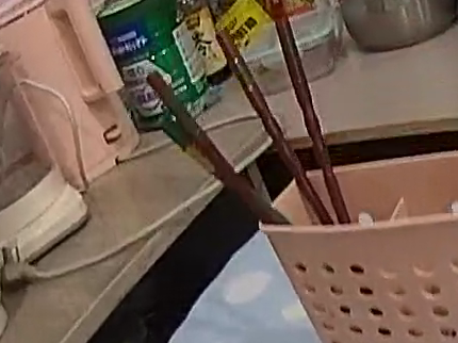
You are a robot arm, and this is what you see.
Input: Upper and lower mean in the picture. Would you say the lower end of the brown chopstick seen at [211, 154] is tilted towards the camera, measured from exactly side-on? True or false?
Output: False
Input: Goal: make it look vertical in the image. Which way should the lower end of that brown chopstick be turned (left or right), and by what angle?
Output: Turn it 40 degrees left
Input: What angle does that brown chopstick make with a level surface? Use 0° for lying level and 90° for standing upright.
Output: 74 degrees
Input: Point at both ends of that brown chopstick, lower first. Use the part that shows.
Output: [278, 233] and [146, 74]
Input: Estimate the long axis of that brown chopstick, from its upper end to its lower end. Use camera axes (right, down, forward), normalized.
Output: [0.64, 0.73, 0.24]
